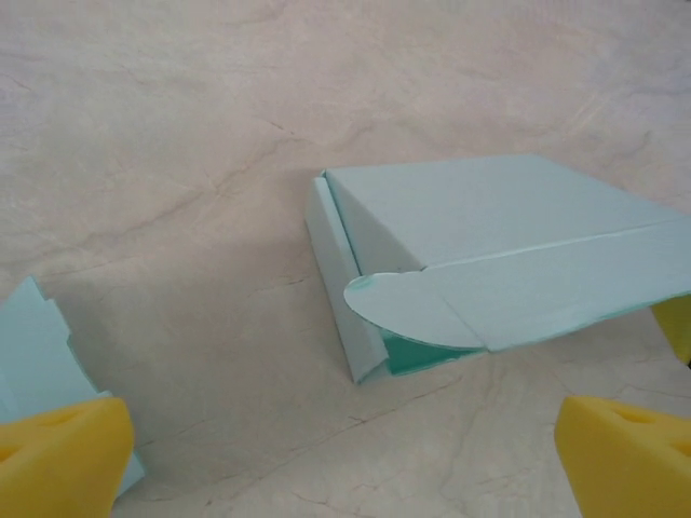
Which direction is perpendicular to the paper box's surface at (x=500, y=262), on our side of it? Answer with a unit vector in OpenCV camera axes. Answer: (0.05, -0.86, -0.51)
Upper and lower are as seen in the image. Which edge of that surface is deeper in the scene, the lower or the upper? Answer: upper
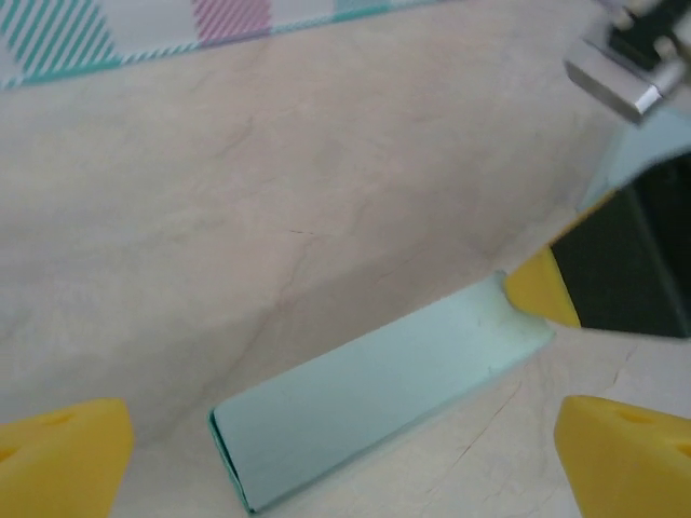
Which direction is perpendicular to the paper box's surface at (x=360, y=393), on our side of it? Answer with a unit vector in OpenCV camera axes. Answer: (0.13, -0.56, -0.82)
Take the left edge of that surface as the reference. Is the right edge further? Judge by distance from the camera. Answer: yes
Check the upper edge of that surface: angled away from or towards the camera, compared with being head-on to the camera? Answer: away
